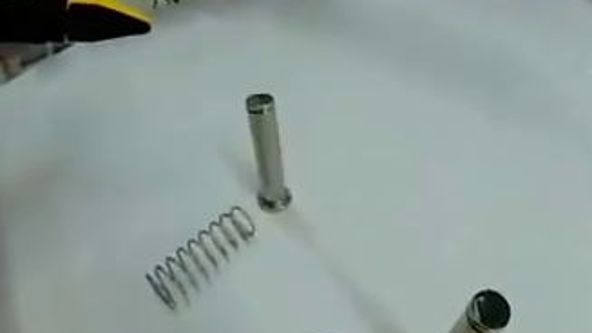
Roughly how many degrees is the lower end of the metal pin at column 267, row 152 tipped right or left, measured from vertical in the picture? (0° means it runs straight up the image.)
8 degrees right.
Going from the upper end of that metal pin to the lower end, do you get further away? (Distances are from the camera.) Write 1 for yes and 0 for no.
1
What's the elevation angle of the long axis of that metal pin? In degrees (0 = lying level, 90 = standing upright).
90 degrees.
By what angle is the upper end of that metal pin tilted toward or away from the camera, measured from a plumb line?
0 degrees.
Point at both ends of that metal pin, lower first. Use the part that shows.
column 276, row 211 and column 259, row 93
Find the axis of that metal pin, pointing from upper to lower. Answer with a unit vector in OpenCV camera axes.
x=0.06, y=0.75, z=0.66
